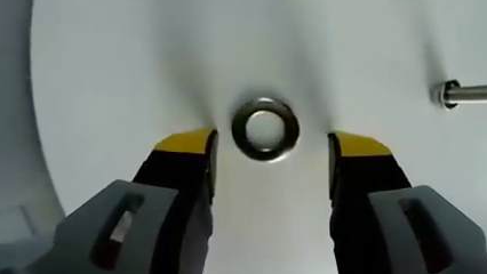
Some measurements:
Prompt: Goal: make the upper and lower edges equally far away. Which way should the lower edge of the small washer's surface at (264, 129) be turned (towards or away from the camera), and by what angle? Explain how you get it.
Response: Normal (right, down, forward): (-0.10, 0.21, -0.97)
Result: turn it towards the camera by 10 deg

